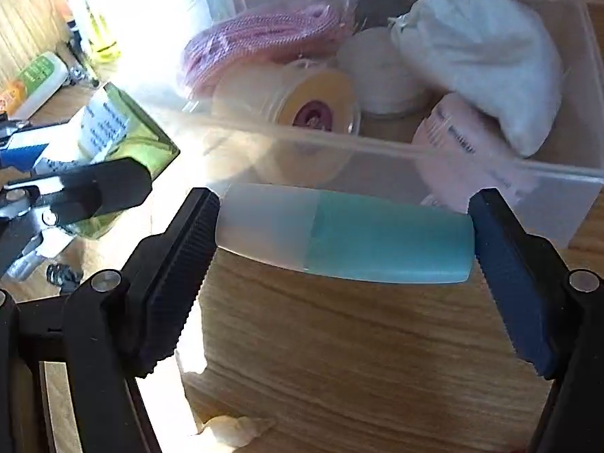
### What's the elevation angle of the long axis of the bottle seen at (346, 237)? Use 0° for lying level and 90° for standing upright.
10°

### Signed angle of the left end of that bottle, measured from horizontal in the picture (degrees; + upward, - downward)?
9

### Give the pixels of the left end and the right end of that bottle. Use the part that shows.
(219, 212) and (474, 252)

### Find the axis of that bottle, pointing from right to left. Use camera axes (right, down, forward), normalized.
x=-0.97, y=-0.17, z=0.18

